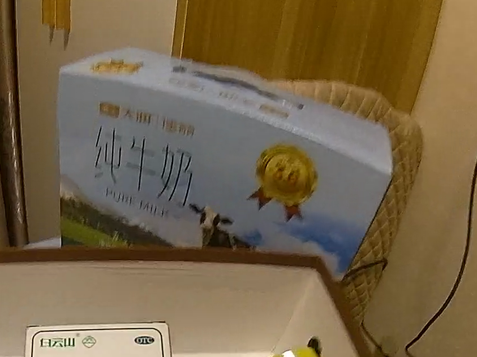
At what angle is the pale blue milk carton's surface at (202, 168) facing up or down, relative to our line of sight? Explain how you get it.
Normal (right, down, forward): x=-0.28, y=0.34, z=-0.90
Result: down by 21°
